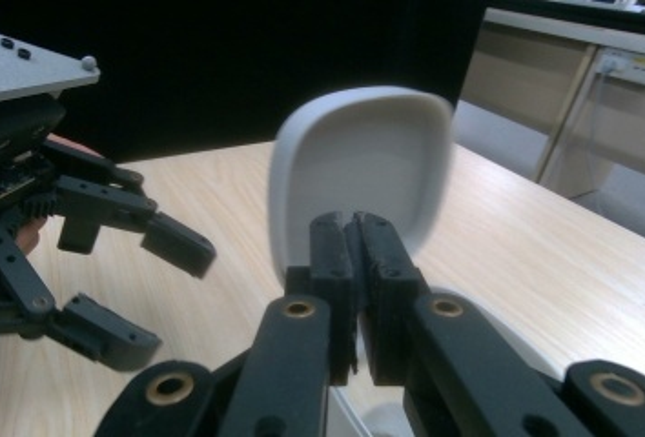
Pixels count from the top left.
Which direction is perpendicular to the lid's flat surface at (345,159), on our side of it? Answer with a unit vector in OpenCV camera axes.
[0.59, 0.49, -0.64]
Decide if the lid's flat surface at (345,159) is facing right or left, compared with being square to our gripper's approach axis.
Right
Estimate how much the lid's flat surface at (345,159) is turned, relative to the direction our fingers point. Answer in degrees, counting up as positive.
-19
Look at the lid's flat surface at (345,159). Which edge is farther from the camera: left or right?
Right
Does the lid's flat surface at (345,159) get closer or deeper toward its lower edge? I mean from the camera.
Deeper
